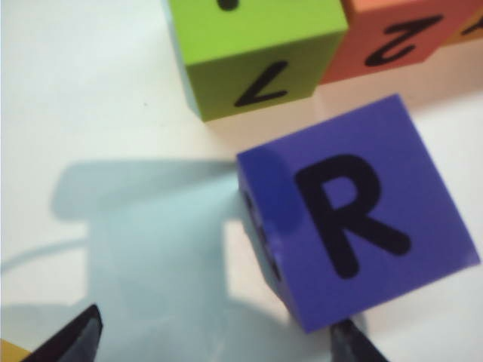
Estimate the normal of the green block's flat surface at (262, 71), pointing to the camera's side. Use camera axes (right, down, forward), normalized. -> [0.25, 0.96, -0.15]
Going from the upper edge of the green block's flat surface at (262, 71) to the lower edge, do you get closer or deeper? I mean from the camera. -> Deeper
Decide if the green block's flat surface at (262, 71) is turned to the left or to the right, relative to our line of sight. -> Right
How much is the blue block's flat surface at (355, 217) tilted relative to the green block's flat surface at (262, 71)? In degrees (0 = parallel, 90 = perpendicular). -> 89°
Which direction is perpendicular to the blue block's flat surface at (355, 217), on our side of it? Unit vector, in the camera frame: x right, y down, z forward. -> [0.02, -0.18, -0.98]
